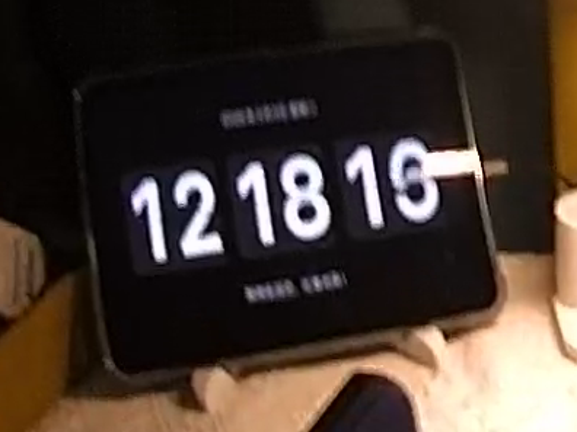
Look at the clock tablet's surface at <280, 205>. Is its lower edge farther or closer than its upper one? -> closer
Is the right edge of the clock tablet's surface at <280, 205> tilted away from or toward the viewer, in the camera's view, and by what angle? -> 3° toward
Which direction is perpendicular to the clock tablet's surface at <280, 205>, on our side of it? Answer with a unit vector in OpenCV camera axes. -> x=-0.03, y=-0.13, z=-0.99
